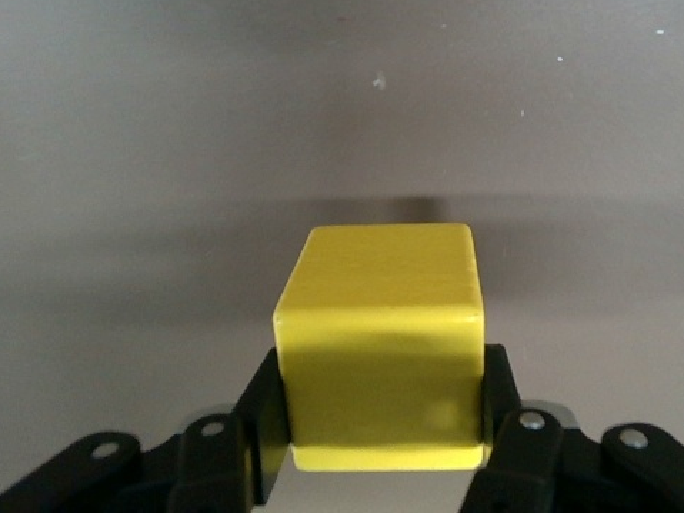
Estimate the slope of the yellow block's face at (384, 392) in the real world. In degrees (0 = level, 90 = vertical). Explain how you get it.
Normal (right, down, forward): (-0.15, 0.41, -0.90)
Up: (-0.17, 0.53, -0.83)
Result: 8°.

